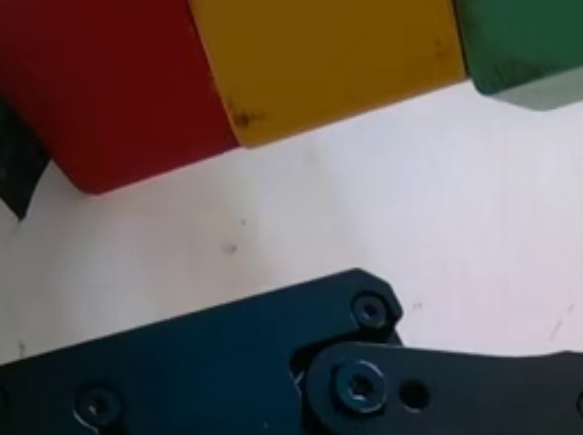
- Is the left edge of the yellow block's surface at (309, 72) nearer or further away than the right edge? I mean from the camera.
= further away
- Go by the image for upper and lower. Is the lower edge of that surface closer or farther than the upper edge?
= farther
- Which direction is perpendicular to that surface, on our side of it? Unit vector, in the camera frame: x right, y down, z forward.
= [-0.21, 0.60, -0.77]
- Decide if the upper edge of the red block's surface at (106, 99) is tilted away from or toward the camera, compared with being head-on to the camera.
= toward the camera
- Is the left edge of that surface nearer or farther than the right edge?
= farther
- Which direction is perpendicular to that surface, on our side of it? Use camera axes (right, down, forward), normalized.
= [-0.20, 0.64, -0.74]
